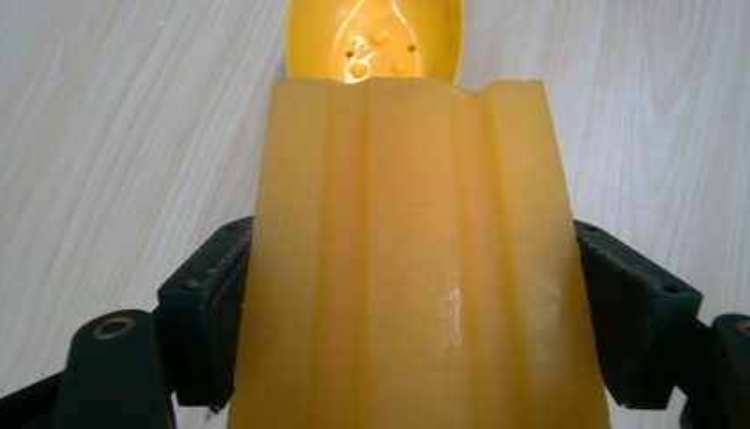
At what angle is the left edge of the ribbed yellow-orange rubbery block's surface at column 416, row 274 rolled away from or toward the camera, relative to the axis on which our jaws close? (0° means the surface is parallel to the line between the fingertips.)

0°

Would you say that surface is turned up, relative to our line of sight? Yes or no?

yes

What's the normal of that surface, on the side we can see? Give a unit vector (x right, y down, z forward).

[0.00, -0.31, -0.95]

